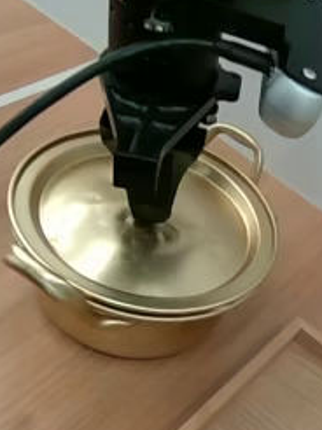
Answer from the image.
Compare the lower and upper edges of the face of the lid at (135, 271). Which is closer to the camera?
Lower.
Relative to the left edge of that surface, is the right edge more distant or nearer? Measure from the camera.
More distant.
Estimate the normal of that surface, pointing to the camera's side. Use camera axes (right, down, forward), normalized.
x=0.20, y=-0.74, z=-0.64
